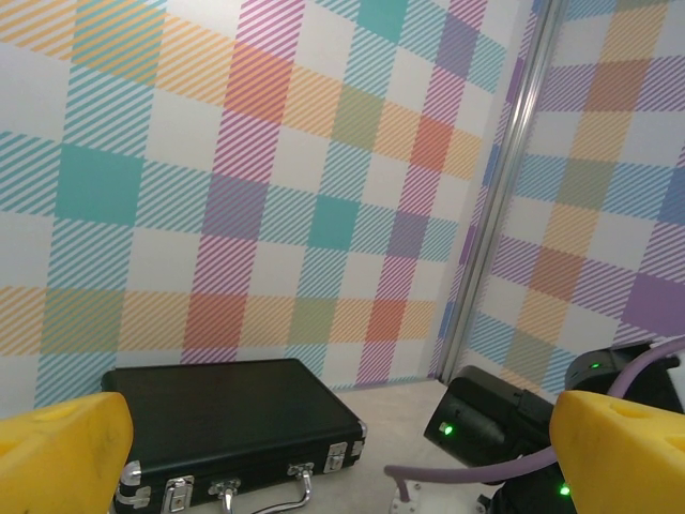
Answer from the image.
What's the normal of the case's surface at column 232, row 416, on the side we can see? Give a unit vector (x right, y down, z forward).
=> (0.23, -0.96, -0.17)
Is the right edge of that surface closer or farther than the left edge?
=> Farther.
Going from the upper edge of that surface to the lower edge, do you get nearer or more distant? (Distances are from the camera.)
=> Nearer.
